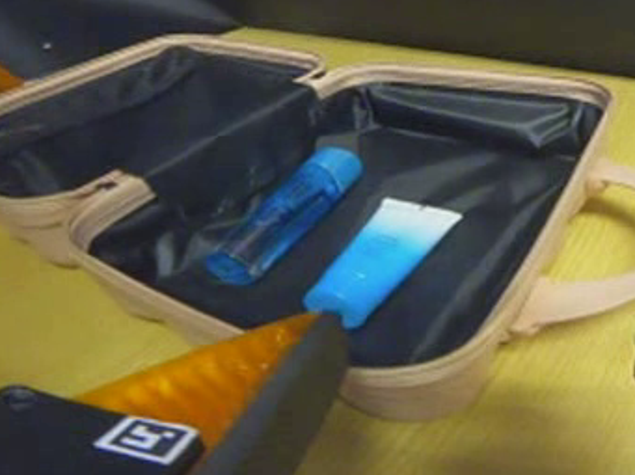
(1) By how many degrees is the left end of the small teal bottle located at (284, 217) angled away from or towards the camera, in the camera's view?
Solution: towards the camera by 26 deg
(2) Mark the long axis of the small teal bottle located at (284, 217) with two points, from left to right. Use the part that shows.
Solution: (218, 281) and (352, 153)
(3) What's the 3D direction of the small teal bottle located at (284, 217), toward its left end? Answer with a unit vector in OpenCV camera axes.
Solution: (-0.59, 0.68, -0.43)
